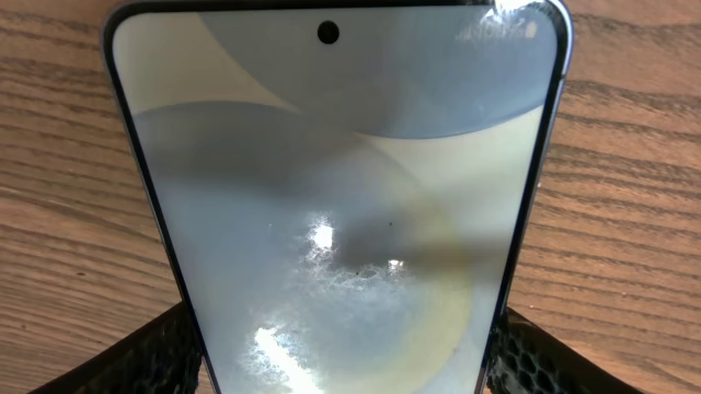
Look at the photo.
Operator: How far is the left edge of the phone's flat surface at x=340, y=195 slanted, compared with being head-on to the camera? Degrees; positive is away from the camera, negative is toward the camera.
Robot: 3
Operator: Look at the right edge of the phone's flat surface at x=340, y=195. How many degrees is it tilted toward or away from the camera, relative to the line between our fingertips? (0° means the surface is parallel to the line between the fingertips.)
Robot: Toward the camera by 1 degree
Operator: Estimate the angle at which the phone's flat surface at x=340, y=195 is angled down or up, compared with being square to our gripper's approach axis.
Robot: Down by 1 degree
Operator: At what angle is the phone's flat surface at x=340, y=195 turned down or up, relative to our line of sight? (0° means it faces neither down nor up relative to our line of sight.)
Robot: Down by 26 degrees
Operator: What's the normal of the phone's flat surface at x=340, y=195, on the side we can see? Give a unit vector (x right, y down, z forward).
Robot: x=-0.02, y=0.45, z=-0.89
